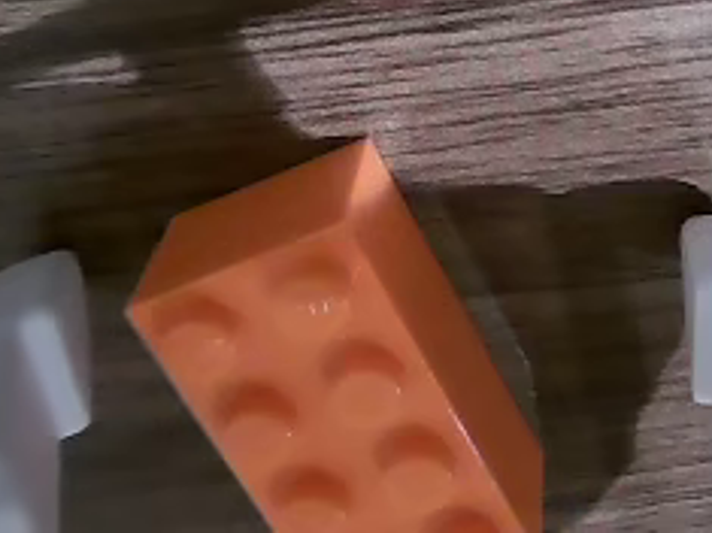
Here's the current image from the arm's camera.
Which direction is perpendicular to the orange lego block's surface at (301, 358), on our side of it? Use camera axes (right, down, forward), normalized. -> (-0.11, 0.50, -0.86)
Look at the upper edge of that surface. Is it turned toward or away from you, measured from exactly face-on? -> Toward me.
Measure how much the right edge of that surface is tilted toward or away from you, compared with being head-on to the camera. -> Toward me by 10 degrees.
